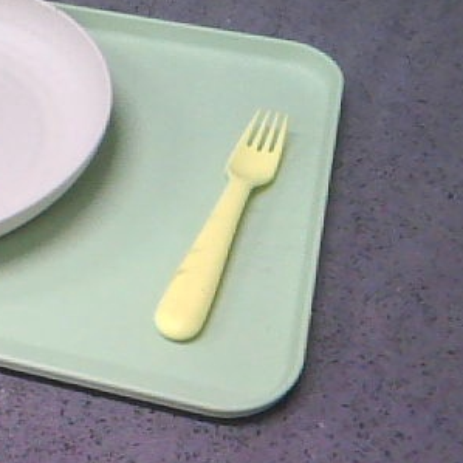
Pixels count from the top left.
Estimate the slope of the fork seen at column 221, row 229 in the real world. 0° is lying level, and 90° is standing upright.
3°
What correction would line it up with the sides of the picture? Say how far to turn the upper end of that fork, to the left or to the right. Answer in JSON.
{"turn": "left", "degrees": 25}
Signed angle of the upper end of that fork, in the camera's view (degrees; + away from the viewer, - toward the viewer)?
49
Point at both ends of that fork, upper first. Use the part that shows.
column 276, row 111 and column 170, row 338
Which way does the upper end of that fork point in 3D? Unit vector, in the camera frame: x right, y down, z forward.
x=0.27, y=-0.62, z=0.74
